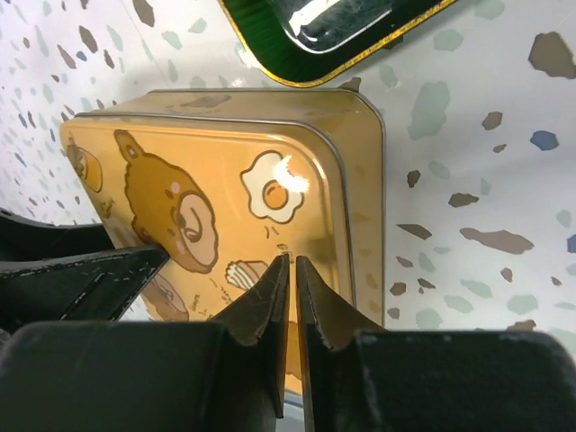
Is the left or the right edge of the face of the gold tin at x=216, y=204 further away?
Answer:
the left edge
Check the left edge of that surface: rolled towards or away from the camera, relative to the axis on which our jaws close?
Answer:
away
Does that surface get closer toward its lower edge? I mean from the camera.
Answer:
no
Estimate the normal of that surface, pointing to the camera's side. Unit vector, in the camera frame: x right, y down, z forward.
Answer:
[-0.51, 0.52, -0.69]
